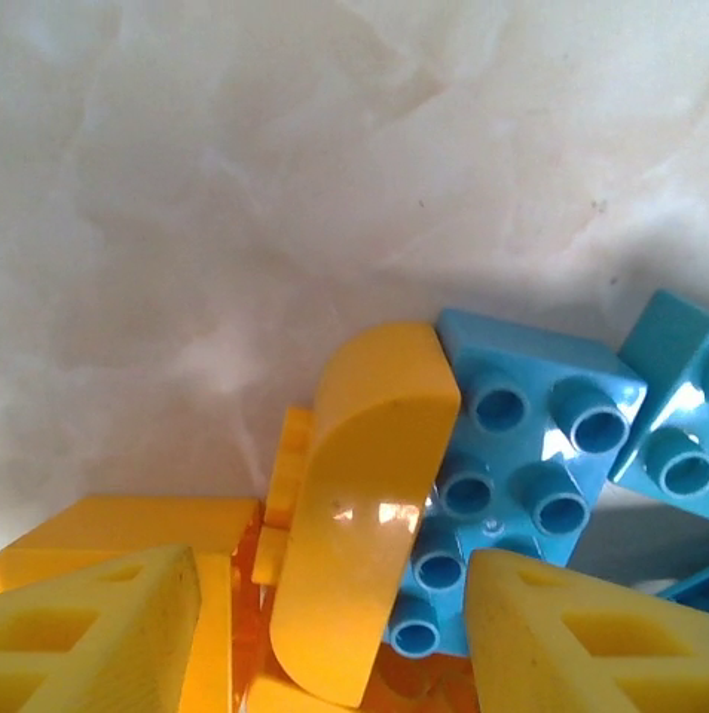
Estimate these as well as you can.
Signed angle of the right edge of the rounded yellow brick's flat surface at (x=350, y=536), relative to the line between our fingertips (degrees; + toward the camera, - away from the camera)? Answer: 1
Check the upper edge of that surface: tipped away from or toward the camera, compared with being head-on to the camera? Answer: toward the camera
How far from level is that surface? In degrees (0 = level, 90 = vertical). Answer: 1°
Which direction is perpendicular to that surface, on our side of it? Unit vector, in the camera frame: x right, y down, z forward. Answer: [0.02, 0.36, -0.93]
